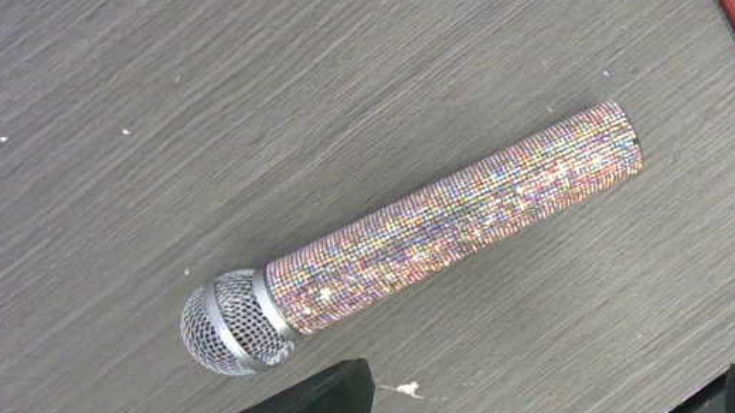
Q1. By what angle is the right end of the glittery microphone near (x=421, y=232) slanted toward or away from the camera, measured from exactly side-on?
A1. toward by 6 degrees

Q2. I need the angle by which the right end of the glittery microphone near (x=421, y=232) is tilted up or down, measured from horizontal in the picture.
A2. up by 27 degrees

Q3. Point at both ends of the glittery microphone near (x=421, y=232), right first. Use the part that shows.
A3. (x=632, y=127) and (x=188, y=349)

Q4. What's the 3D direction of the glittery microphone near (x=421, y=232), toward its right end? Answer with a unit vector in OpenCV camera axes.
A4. [0.87, -0.46, -0.15]

